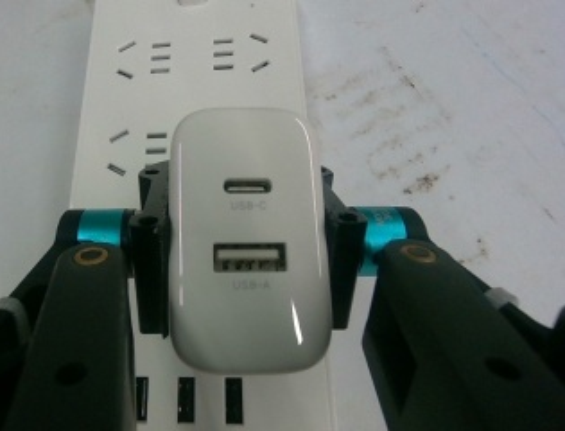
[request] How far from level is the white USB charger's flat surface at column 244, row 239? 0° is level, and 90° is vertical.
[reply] 5 degrees
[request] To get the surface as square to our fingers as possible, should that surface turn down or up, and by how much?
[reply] Turn it 33 degrees down
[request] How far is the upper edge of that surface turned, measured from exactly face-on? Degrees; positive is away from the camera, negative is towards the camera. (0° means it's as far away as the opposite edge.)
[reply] 11
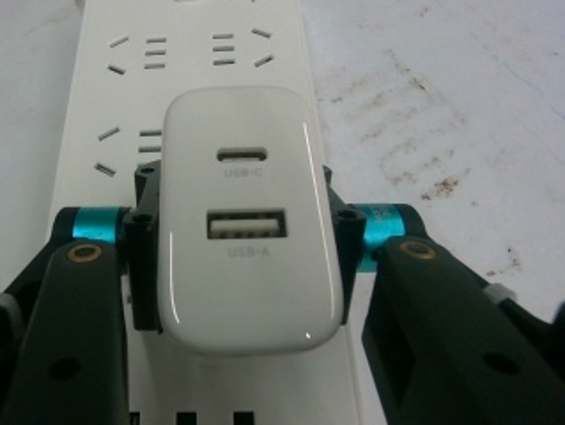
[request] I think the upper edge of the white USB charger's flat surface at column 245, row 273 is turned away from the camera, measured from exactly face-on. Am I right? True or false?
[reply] True
